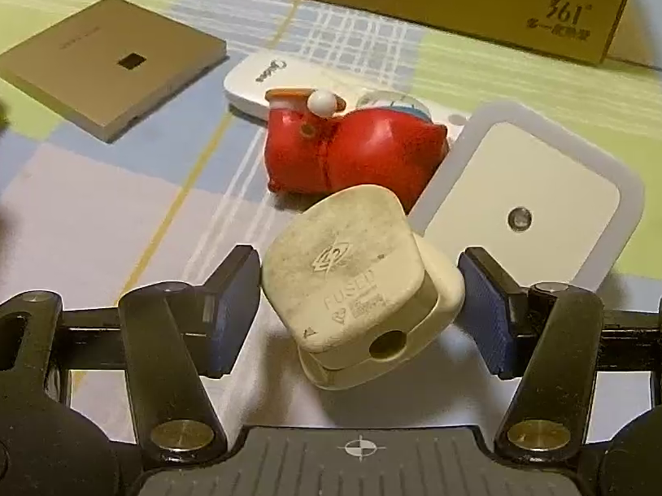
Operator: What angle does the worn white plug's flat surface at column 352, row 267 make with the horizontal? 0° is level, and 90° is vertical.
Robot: 27°
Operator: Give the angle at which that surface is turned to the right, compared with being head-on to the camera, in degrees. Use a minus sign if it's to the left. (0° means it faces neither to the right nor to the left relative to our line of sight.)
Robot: -24
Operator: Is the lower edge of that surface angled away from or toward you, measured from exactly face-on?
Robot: Toward me
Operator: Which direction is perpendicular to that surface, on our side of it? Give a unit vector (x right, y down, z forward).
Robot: [-0.38, -0.51, -0.77]
